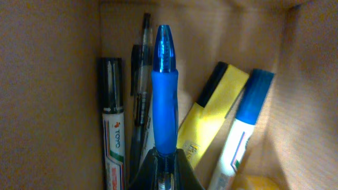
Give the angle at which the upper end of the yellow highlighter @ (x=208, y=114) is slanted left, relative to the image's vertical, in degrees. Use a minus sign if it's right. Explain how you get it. Ends: upper (x=236, y=67); lower (x=181, y=160)
Result: -31
